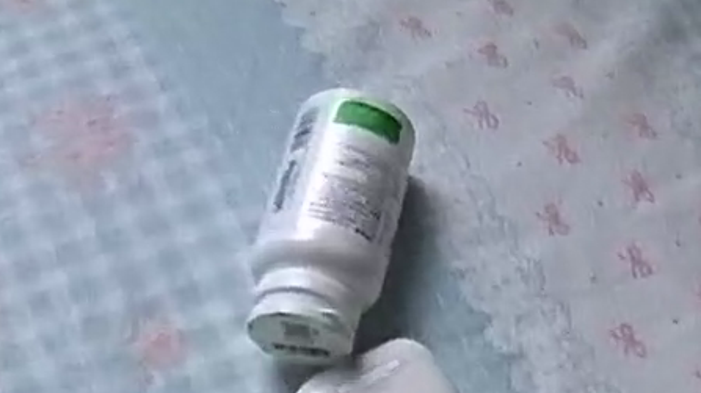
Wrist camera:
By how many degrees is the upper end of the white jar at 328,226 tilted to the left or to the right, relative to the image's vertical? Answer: To the right by 13 degrees.
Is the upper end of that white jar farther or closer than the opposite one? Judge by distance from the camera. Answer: Farther.
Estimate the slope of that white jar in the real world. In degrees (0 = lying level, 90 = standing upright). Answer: 6 degrees.
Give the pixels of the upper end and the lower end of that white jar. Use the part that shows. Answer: 359,91 and 297,362
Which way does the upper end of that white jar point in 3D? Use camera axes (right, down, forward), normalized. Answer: x=0.19, y=-0.84, z=0.51
